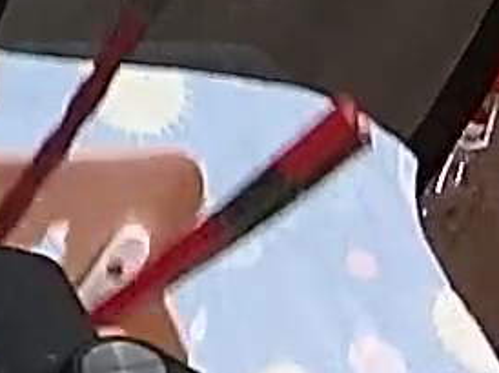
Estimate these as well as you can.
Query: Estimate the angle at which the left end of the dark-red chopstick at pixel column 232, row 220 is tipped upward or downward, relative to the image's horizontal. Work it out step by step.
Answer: Ends: left column 95, row 319; right column 364, row 113
Result: downward by 37°
